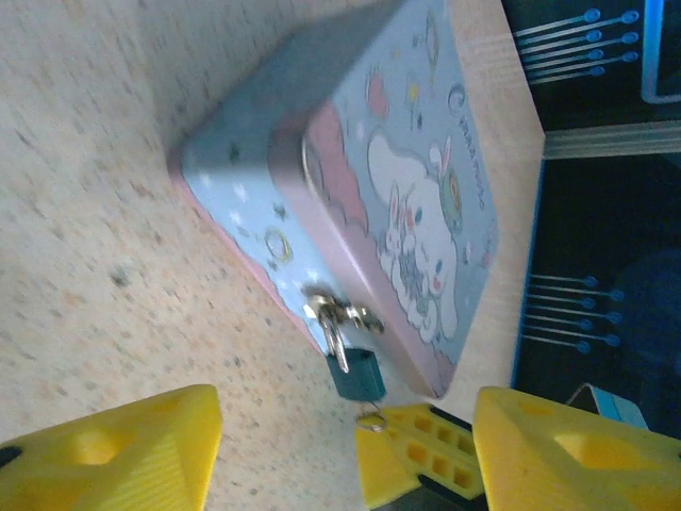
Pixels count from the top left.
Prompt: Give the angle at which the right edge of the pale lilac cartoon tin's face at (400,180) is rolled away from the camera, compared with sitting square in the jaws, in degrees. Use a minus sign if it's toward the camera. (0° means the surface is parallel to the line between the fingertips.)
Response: 54

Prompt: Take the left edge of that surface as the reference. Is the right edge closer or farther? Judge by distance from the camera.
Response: Farther.

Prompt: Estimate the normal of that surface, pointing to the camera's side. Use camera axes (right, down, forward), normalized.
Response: (0.80, 0.08, -0.60)

